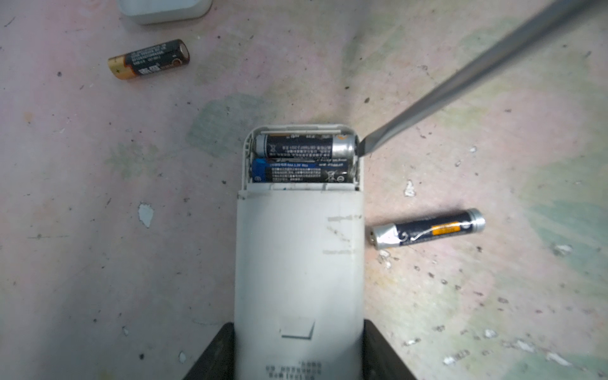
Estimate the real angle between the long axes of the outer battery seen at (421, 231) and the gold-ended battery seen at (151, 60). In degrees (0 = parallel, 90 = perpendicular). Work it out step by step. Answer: Ends: right (484, 220); left (370, 240)
Axis, left to right (right, down, forward): x=0.97, y=-0.20, z=-0.10
Other ends: right (187, 49); left (111, 71)
Other axis, left to right: x=0.98, y=-0.16, z=-0.09
Result: 2 degrees
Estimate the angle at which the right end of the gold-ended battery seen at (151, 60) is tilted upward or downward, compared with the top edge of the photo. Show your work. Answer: Ends: right (187, 49); left (111, 71)
Result: upward by 16 degrees
